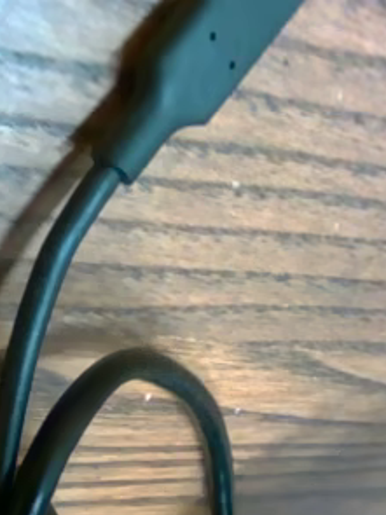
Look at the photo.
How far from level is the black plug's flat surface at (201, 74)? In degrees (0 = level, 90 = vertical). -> 6°.
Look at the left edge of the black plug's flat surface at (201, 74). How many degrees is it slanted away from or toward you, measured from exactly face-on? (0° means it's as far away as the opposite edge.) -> Toward me by 43°.
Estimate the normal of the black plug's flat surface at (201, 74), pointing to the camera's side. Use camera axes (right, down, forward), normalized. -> [0.67, 0.31, -0.67]
